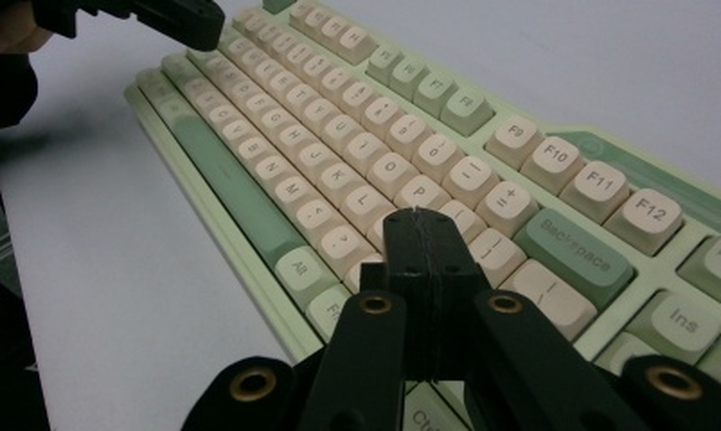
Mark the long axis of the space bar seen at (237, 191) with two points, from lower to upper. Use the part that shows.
(286, 257) and (183, 118)
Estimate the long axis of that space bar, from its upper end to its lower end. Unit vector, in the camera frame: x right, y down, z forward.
[0.58, 0.59, -0.56]
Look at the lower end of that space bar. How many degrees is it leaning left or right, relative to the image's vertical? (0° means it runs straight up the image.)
right by 36 degrees
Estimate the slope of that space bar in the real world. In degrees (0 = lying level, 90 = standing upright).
0 degrees
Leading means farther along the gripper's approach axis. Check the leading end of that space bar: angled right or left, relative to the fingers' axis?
left
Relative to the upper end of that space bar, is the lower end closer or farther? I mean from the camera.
closer
